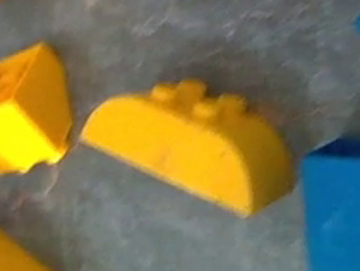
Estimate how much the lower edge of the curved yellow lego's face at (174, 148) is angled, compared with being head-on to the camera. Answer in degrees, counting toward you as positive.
-10
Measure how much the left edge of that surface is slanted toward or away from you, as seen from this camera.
32° away from me
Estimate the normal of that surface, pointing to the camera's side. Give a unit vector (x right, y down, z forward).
[-0.52, 0.13, -0.85]
